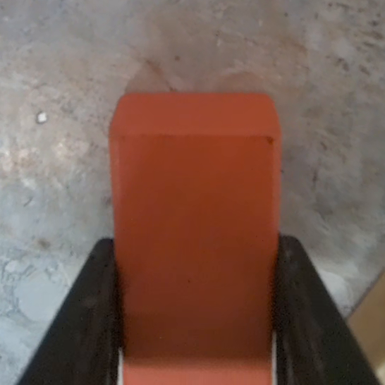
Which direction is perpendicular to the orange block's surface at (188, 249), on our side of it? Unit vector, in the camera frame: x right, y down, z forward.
x=-0.02, y=0.49, z=-0.87
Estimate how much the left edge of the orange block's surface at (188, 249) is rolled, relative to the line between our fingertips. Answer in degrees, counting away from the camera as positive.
1
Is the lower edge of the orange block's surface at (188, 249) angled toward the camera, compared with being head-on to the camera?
No.
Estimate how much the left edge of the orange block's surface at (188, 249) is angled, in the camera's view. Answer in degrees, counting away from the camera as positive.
2
